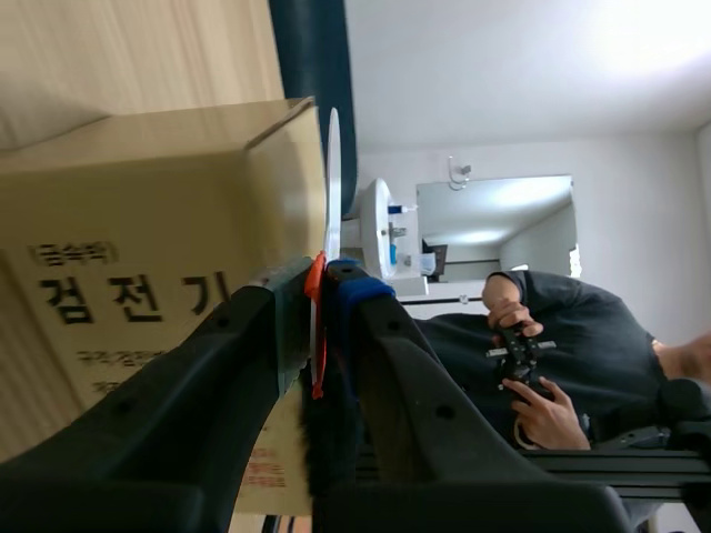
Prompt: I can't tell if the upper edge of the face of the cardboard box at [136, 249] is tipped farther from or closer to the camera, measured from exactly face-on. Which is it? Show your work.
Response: Normal (right, down, forward): x=-0.12, y=0.48, z=-0.87
Result: closer

